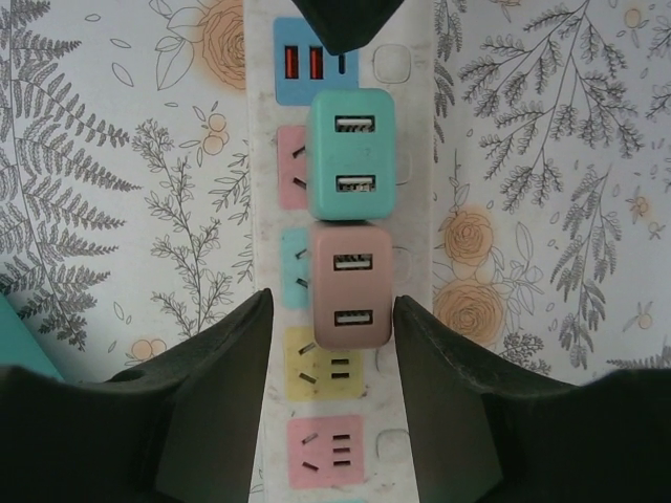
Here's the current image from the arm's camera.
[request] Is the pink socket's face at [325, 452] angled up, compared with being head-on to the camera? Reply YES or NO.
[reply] NO
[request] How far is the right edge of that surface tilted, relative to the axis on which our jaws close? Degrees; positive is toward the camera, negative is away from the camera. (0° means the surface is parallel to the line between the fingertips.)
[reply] -6
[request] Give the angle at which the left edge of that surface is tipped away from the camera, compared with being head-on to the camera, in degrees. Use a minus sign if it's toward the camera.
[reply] -5
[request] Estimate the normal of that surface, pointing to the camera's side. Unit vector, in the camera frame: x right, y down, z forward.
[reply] x=0.09, y=0.11, z=-0.99
